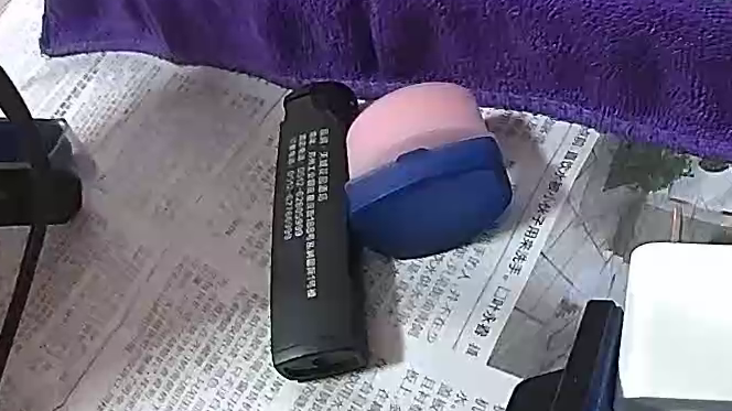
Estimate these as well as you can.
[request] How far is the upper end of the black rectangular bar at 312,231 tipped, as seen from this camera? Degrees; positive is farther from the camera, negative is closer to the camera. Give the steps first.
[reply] Ends: upper 314,81; lower 323,381
Axis, lower to upper (right, down, forward): [-0.06, -0.77, 0.64]
Result: 40
